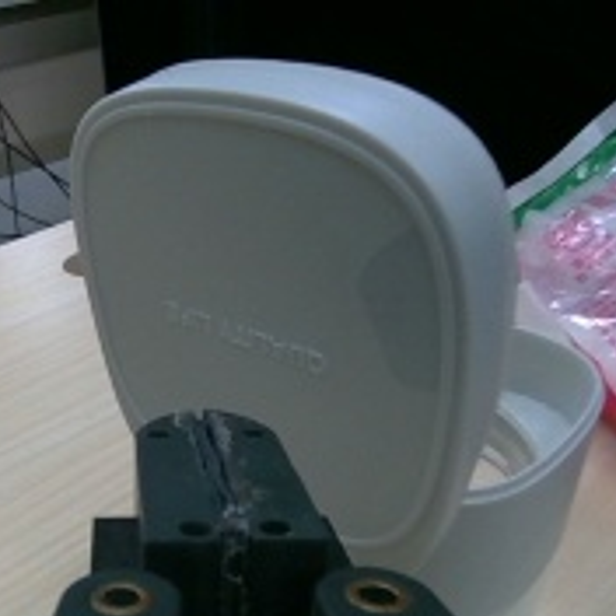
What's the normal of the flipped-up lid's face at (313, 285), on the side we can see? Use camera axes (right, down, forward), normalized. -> [-0.59, 0.42, -0.69]
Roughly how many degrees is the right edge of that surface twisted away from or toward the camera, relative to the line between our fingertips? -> 45° toward the camera.
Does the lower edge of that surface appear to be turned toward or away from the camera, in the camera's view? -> Away from the camera.
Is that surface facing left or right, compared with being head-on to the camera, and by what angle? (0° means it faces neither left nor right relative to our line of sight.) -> 39° left.
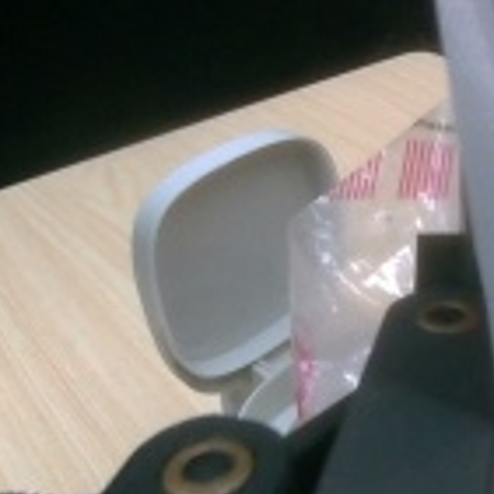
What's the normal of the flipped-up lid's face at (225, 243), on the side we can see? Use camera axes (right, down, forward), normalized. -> [0.64, 0.42, -0.64]
